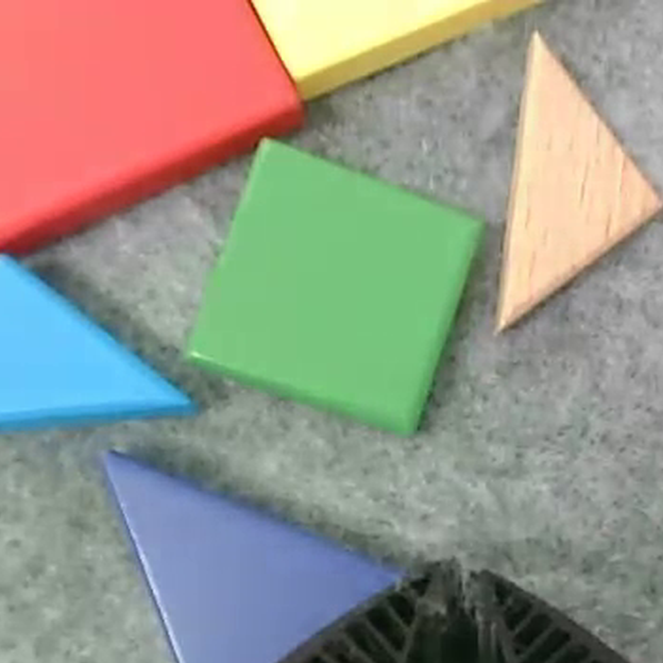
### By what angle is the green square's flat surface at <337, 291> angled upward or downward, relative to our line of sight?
13° up

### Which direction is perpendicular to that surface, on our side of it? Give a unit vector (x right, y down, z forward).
(-0.04, -0.19, -0.98)

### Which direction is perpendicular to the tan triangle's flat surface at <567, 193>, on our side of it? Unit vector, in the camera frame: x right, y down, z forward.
(-0.06, -0.23, -0.97)

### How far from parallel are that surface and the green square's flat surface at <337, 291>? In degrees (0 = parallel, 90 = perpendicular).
3°

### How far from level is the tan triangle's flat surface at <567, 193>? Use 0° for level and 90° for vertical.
1°

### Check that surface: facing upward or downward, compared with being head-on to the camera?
up

